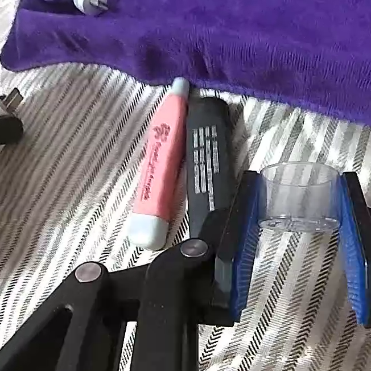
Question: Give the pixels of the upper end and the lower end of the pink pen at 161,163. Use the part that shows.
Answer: 180,78 and 148,250

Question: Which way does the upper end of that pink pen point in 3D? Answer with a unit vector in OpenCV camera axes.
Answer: x=0.15, y=-0.94, z=0.32

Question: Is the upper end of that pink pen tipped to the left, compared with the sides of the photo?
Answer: No.

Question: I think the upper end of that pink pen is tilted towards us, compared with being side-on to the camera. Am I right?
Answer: No.

